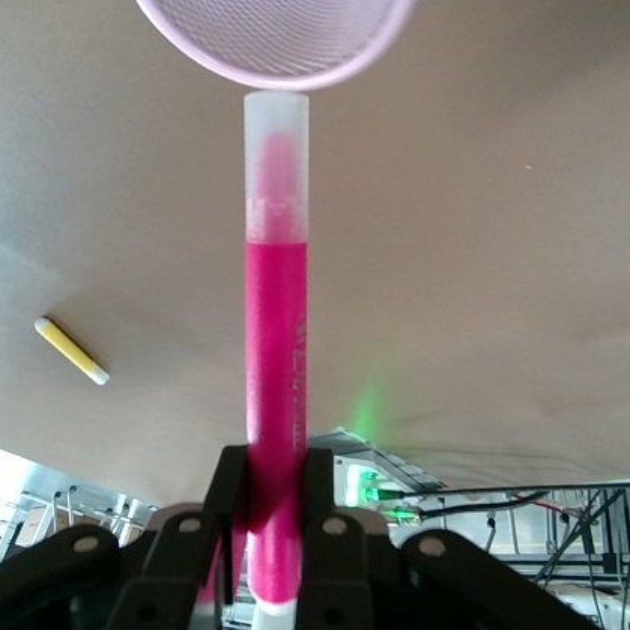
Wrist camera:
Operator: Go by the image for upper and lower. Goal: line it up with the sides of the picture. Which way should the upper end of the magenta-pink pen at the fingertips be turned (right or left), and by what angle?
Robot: Turn it left by 1°.
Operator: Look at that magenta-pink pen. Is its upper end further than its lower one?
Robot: No.
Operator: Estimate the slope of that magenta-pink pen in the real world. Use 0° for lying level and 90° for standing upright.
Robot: 48°.
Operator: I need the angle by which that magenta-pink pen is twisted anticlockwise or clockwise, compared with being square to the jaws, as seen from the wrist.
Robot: Clockwise by 2°.
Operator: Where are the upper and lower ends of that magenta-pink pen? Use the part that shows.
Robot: (280, 92) and (275, 614)
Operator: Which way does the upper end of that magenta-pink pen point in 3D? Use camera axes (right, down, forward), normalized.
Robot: [0.01, -0.99, -0.16]
